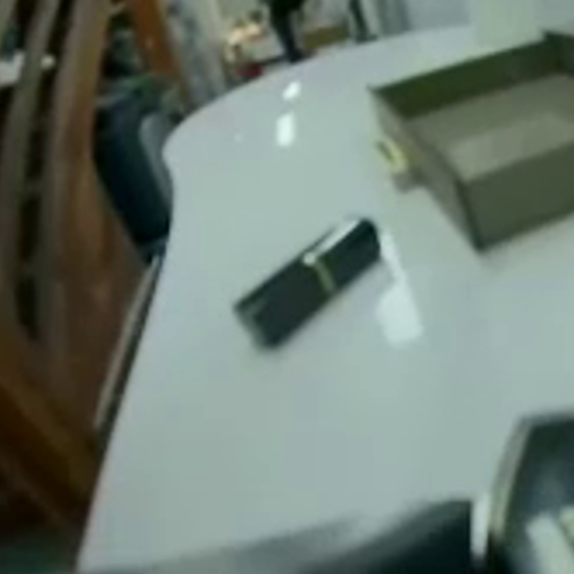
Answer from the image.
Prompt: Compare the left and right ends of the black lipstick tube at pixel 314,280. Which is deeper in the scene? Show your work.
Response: Ends: right 379,231; left 248,332
Axis, left to right (right, down, forward): [0.75, -0.58, 0.31]
Result: the right end

